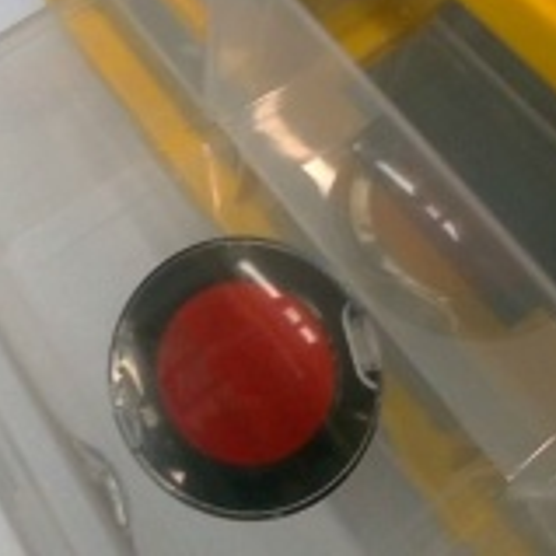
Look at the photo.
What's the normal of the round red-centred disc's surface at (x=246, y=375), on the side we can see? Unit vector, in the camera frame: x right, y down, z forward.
[0.09, -0.29, -0.95]
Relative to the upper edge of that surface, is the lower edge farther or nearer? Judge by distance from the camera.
nearer
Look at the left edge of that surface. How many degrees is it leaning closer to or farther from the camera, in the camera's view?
closer by 3°
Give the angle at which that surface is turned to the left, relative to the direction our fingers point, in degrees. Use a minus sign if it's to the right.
4
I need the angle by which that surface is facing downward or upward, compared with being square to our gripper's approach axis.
up by 46°
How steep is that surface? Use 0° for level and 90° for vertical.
1°
